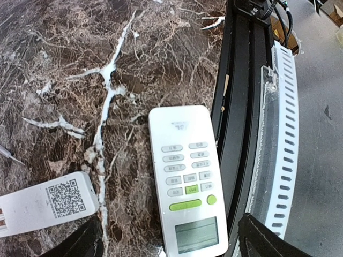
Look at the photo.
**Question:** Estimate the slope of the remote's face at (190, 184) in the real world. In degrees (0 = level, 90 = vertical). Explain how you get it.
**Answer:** Normal (right, down, forward): [0.18, -0.25, -0.95]
Up: [0.19, -0.25, -0.95]
Result: 1 deg

